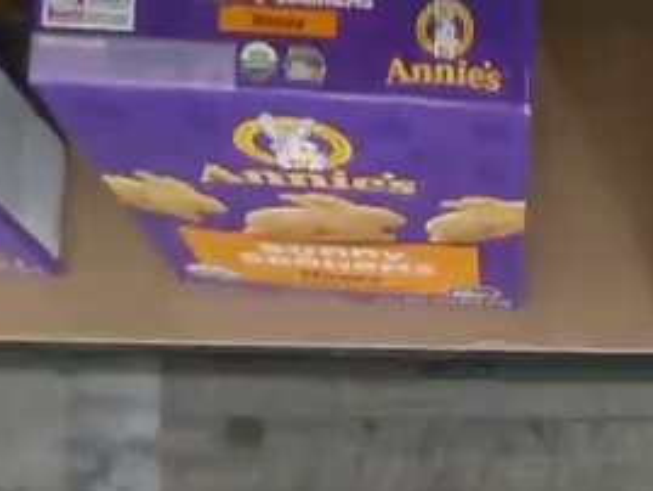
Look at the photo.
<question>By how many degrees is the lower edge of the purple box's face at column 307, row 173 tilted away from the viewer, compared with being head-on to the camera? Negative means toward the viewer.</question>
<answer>69</answer>
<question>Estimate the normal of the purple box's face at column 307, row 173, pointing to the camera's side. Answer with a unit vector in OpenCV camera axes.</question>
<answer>(-0.07, 0.95, -0.31)</answer>
